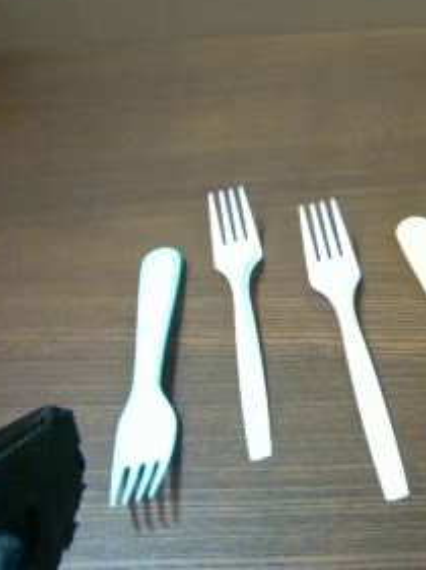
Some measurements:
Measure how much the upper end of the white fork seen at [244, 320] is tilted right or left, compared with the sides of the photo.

left by 7°

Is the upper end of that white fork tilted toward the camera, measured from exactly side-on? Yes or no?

no

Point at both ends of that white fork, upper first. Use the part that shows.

[229, 189] and [261, 459]

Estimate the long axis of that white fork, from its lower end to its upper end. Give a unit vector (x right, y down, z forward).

x=-0.06, y=-0.68, z=0.73

